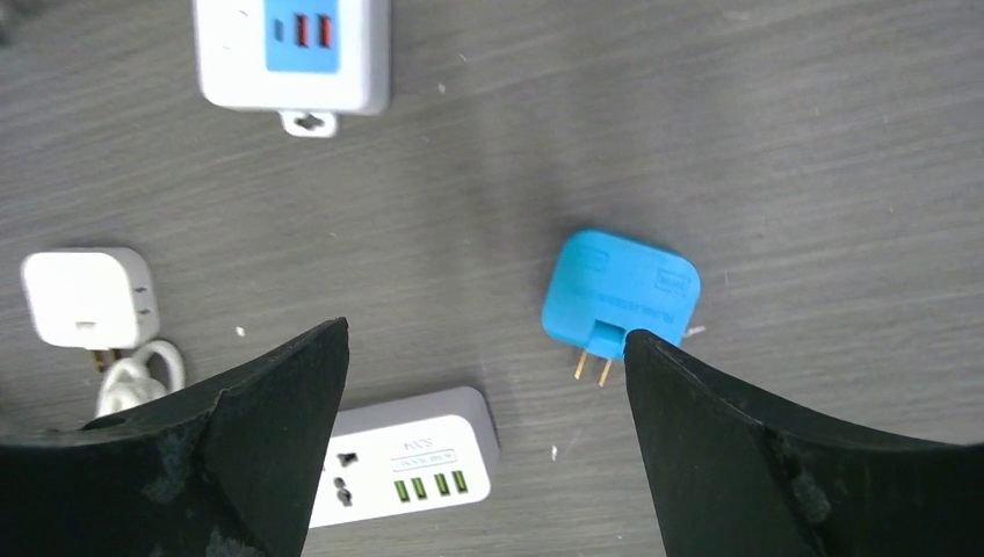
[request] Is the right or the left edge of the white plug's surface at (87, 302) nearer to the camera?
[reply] right
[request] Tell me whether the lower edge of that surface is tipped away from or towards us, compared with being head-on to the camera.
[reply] away
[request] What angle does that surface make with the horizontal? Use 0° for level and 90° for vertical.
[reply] 1°
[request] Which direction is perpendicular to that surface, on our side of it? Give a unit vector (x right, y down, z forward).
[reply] (-0.14, 0.24, -0.96)
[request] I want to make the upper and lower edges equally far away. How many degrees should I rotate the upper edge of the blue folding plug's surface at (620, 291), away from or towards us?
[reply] turn it 13° away from us
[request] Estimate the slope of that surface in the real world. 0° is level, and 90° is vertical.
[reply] 1°
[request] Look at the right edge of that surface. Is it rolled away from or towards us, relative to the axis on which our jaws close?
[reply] towards
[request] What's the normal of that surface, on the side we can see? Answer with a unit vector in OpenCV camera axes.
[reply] (-0.15, 0.20, -0.97)
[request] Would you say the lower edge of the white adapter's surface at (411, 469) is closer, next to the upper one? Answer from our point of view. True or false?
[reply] false
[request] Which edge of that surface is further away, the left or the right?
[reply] left
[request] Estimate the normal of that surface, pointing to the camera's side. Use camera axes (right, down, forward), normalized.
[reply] (-0.15, 0.23, -0.96)
